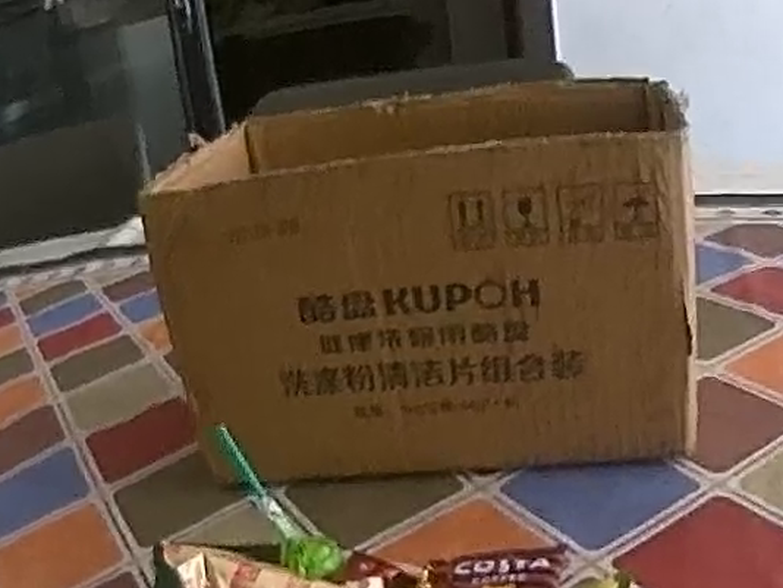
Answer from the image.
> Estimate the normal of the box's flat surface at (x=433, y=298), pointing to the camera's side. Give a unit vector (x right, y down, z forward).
x=-0.19, y=0.40, z=-0.89
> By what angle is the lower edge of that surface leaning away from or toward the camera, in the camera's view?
24 degrees away from the camera
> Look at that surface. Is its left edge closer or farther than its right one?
farther
